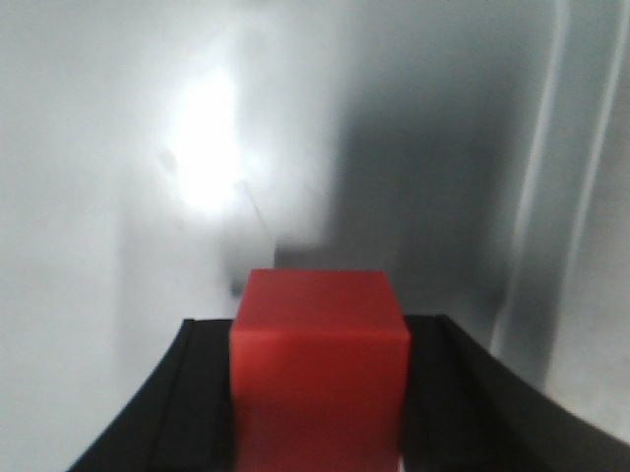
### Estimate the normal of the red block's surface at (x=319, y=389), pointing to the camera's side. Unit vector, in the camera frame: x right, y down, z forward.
(-0.01, 0.26, -0.96)

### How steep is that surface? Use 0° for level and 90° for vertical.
3 deg

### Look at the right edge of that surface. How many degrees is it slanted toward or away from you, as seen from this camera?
0 deg

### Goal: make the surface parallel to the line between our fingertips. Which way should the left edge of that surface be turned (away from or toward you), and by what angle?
turn it toward me by 1 deg

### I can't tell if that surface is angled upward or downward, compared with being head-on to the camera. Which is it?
down

